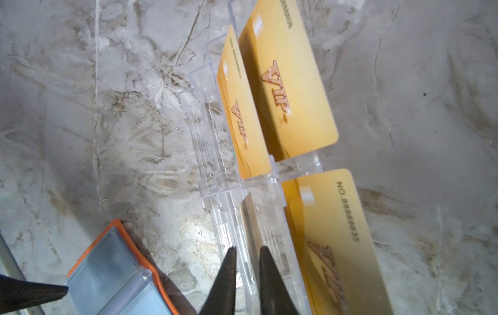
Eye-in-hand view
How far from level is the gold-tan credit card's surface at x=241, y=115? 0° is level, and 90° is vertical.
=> 59°.
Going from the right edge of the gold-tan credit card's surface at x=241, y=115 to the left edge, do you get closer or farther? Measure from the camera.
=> Farther.
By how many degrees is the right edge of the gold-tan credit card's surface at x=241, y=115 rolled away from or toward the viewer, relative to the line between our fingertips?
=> 65° toward the viewer.
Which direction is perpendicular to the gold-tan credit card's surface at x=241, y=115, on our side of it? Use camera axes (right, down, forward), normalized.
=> x=-0.90, y=0.21, z=-0.38
